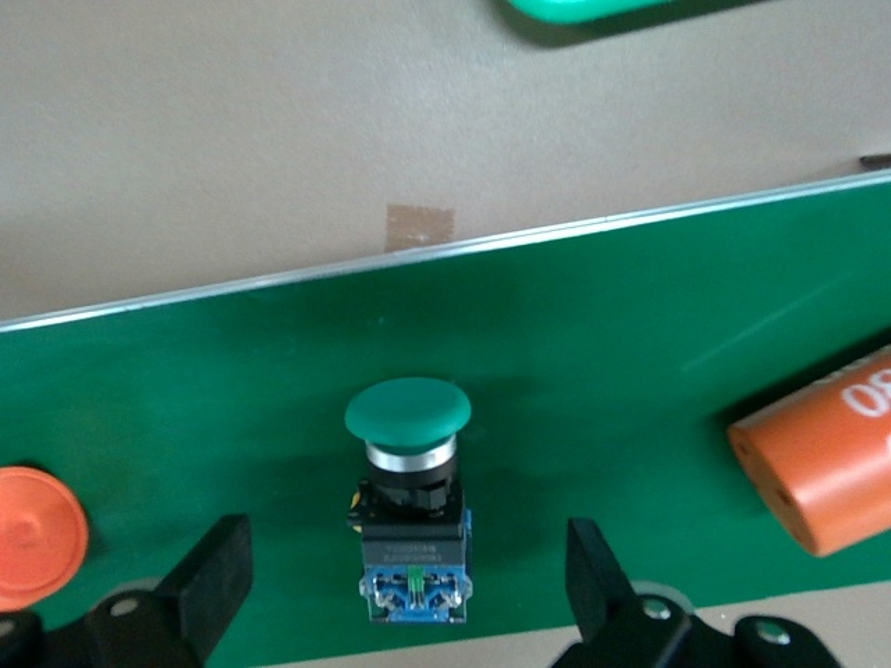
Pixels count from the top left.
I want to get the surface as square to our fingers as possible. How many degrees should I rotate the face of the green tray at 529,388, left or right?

turn it 1° right

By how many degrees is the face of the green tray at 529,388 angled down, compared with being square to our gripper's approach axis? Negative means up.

7

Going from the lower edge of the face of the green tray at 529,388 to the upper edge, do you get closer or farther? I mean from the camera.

closer

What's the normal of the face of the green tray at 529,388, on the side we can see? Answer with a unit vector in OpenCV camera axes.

x=-0.01, y=0.24, z=-0.97

